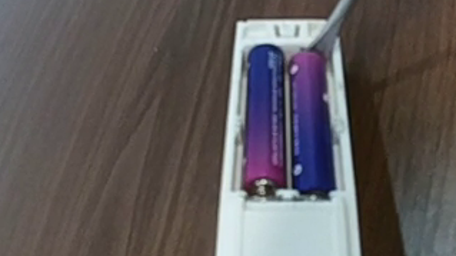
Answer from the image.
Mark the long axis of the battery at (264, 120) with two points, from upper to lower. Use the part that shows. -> (265, 44) and (264, 196)
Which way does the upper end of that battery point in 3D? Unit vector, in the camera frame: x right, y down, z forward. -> [0.05, -0.81, 0.59]
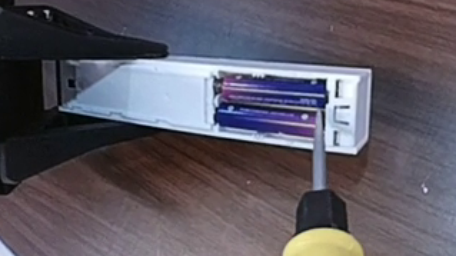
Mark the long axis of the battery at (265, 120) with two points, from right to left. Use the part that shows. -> (315, 126) and (215, 114)
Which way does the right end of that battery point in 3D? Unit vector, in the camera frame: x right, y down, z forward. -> [0.89, 0.12, -0.44]
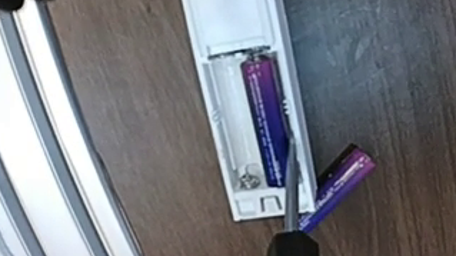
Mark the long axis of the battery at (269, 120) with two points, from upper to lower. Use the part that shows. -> (257, 54) and (280, 186)
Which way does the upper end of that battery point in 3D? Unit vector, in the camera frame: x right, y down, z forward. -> [-0.18, -0.95, -0.24]
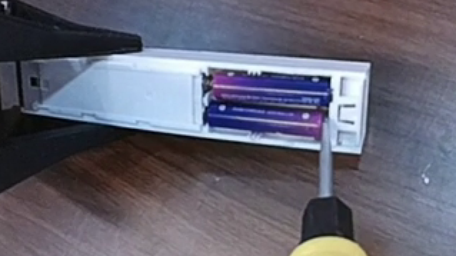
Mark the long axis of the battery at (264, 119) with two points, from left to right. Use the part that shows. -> (206, 113) and (323, 125)
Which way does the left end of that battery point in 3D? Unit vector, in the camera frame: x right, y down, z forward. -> [-0.94, -0.10, 0.31]
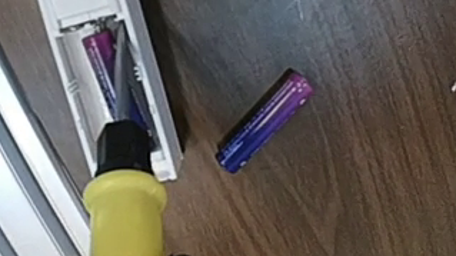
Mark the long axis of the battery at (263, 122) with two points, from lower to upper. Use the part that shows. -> (221, 165) and (304, 78)
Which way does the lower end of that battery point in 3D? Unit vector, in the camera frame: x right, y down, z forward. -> [-0.68, 0.71, 0.16]
